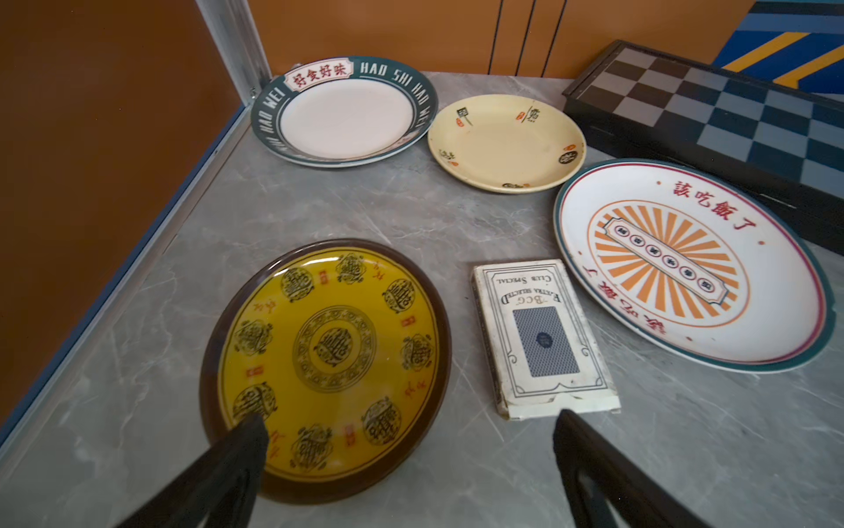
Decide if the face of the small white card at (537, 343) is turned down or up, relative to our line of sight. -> Up
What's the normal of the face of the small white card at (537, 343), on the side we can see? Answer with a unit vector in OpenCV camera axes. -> [0.01, -0.56, -0.83]
